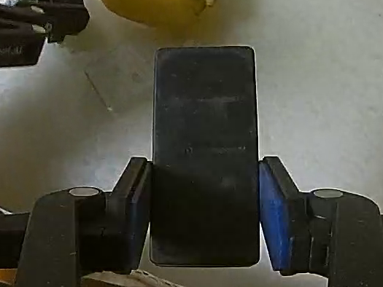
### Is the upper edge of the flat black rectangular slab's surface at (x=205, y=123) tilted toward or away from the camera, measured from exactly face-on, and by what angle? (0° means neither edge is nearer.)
21° away

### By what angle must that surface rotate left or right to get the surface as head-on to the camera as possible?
Turn it 3° right

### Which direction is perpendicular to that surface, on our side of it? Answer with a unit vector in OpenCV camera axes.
[-0.07, -0.32, -0.95]

